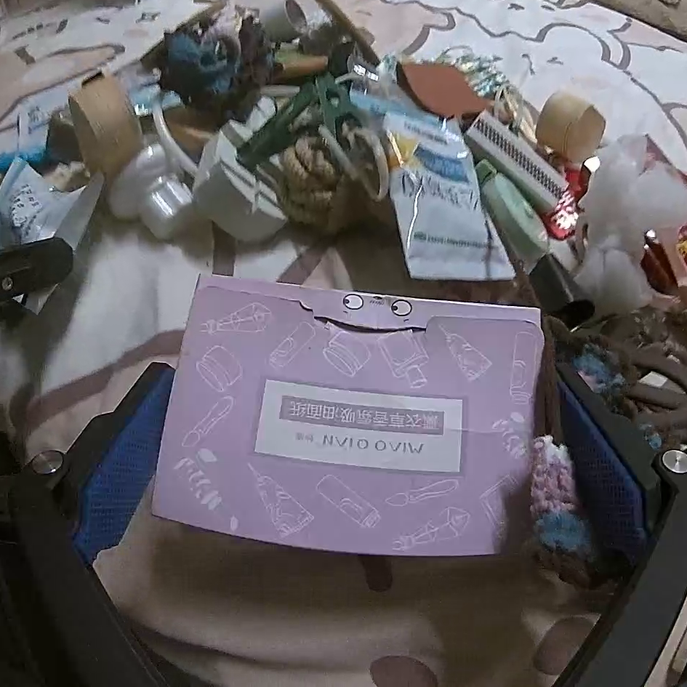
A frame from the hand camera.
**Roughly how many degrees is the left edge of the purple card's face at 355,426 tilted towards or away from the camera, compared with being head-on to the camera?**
2° towards the camera

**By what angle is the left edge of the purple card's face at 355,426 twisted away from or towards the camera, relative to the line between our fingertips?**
2° towards the camera

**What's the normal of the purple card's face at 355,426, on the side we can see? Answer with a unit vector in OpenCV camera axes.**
x=0.01, y=-0.29, z=-0.96

